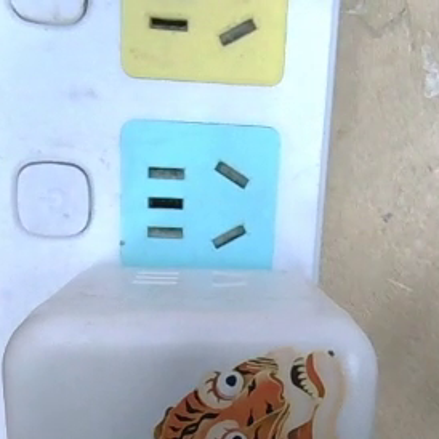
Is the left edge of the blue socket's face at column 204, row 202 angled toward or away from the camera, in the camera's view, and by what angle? toward by 4°
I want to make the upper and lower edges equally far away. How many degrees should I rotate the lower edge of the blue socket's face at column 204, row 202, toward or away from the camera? turn it toward the camera by 3°
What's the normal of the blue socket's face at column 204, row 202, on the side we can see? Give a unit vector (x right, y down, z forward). [0.09, 0.07, -0.99]
